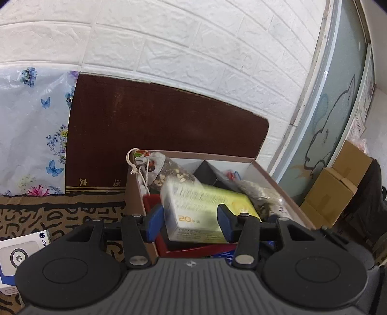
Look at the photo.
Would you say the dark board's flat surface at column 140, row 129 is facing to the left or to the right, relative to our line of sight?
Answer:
Right
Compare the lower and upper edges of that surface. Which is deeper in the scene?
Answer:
Lower
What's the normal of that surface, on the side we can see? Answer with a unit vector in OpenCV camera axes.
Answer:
x=0.45, y=0.49, z=-0.75
